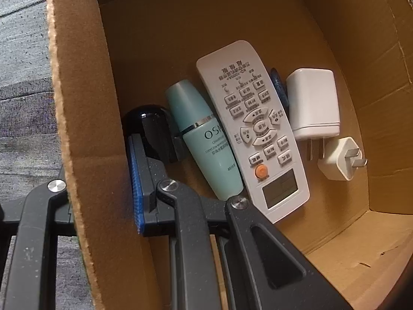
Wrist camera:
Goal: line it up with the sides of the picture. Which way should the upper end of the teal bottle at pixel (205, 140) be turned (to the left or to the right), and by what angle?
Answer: Turn it 27° right
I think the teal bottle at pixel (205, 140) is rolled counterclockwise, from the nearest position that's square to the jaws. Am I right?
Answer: Yes
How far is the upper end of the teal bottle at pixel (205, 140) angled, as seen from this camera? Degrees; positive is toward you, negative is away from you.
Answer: 2
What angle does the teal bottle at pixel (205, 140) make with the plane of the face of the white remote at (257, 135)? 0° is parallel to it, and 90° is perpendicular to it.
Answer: 3°
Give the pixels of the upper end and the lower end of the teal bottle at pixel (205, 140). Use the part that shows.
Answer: (175, 83) and (232, 197)
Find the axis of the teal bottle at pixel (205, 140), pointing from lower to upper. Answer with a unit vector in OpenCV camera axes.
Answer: [-0.46, -0.89, -0.08]
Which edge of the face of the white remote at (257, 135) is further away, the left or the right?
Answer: Right
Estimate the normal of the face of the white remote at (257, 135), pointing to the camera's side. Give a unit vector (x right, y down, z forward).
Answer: [0.18, 0.07, -0.98]
